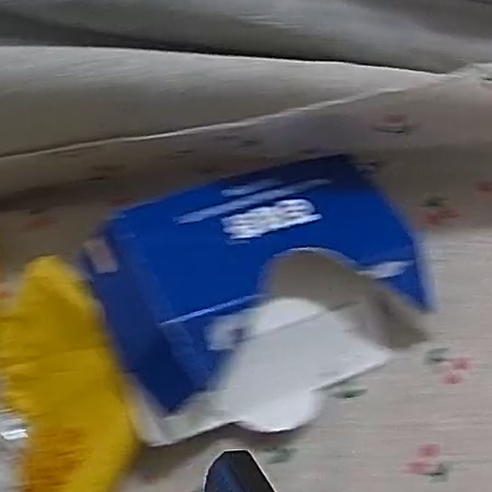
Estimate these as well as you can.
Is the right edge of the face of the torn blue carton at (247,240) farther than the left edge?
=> Yes
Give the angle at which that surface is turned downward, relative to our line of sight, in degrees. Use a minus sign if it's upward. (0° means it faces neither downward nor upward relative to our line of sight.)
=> -41
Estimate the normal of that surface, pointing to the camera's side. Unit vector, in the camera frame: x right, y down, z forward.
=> [0.11, -0.65, -0.75]
